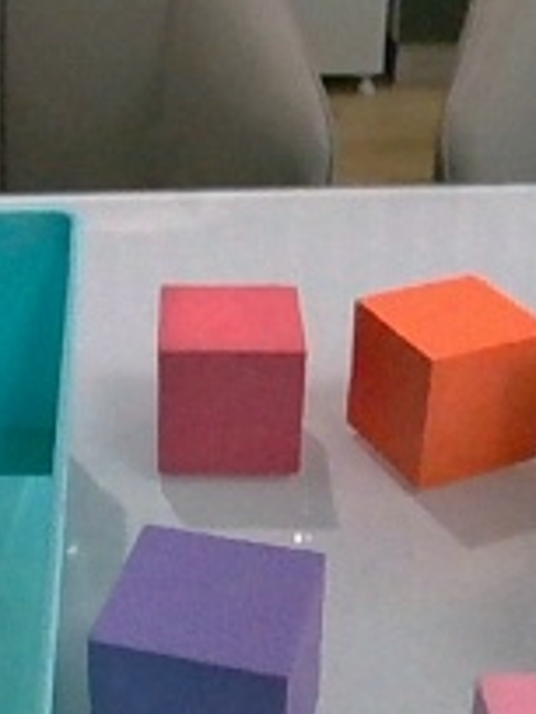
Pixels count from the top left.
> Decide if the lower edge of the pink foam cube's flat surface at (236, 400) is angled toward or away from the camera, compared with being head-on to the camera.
Away.
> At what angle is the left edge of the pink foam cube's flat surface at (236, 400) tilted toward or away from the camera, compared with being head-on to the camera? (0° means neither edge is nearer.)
3° toward.
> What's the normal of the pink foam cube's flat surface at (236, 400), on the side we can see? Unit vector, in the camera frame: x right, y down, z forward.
x=0.07, y=0.49, z=-0.87
